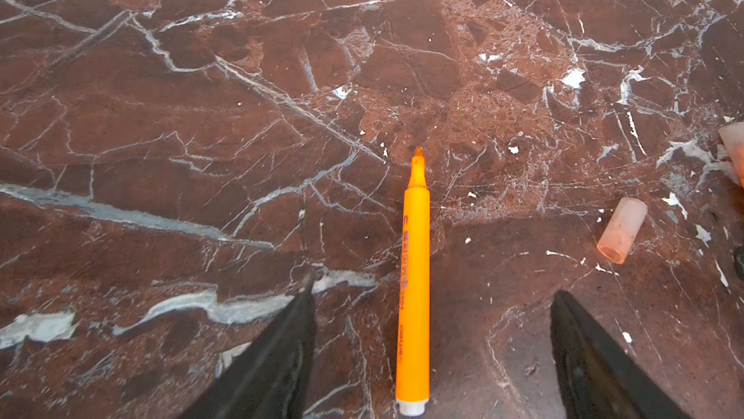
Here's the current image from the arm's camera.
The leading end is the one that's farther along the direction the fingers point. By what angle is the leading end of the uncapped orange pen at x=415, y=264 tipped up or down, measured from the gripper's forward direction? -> 36° up
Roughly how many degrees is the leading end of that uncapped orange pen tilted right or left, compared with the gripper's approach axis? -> 1° right
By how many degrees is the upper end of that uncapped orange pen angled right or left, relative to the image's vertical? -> 1° right
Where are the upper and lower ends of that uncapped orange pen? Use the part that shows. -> x=418, y=147 and x=411, y=416
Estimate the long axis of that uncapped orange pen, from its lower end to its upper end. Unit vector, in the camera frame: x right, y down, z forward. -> [0.06, -0.97, 0.22]
